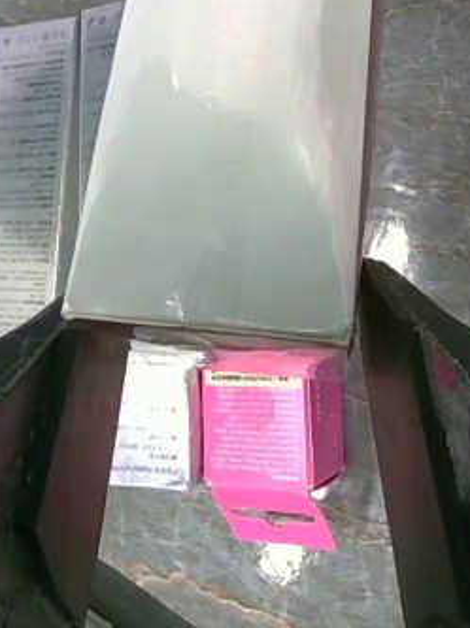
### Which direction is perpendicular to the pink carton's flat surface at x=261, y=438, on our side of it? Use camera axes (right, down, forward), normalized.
(-0.44, 0.02, -0.90)

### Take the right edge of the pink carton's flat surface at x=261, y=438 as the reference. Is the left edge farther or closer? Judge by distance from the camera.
Farther.

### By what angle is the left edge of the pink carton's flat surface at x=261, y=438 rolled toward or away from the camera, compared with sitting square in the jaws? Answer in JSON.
{"direction": "away", "degrees": 25}

